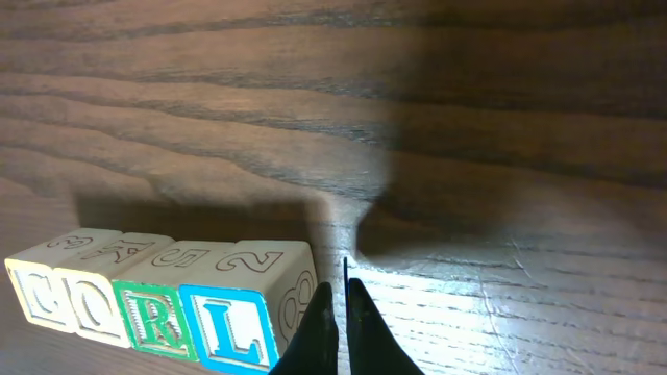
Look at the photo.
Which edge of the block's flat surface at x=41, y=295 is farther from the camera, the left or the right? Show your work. Normal (right, down, forward): x=-0.35, y=0.28, z=-0.90
Result: Left.
